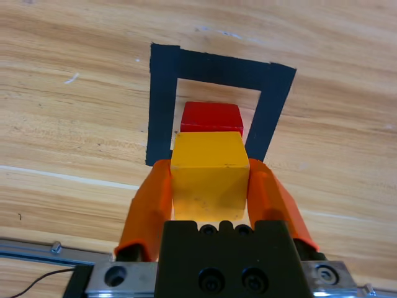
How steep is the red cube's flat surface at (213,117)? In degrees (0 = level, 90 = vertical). 89°
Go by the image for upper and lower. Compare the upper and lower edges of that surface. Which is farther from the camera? The upper edge
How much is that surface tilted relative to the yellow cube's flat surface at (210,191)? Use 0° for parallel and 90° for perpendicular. 90°
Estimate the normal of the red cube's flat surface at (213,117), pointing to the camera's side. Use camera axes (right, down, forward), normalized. (0.04, -0.84, -0.53)
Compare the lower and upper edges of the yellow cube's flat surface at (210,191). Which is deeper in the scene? The lower edge
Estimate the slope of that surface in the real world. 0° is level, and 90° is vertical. 2°
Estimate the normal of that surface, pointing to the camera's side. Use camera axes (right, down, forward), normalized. (-0.02, 0.53, -0.85)
